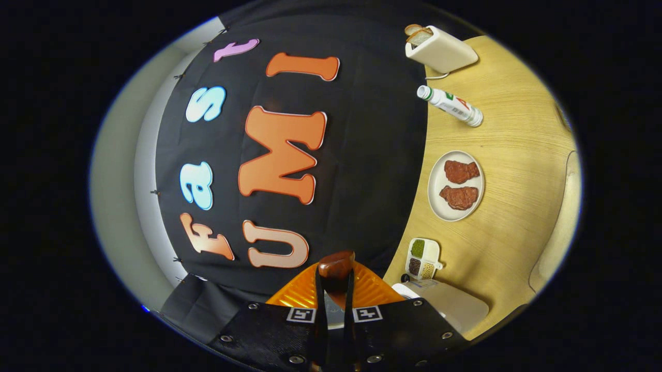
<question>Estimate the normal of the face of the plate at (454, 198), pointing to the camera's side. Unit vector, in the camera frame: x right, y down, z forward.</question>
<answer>(-0.97, -0.14, -0.21)</answer>
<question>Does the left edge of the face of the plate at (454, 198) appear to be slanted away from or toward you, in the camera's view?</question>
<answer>Away from me.</answer>
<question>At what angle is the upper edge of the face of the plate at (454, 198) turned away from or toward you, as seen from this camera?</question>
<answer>7° away from me.</answer>
